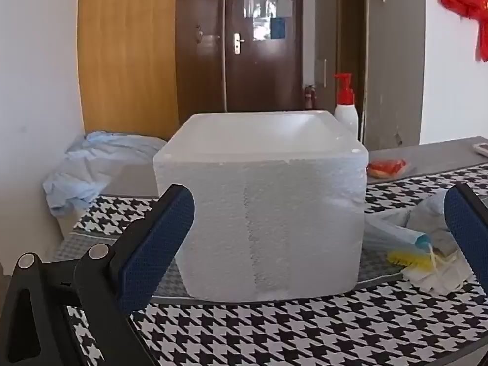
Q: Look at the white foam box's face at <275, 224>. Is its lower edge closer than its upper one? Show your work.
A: Normal (right, down, forward): [-0.04, 0.44, -0.90]
Result: no
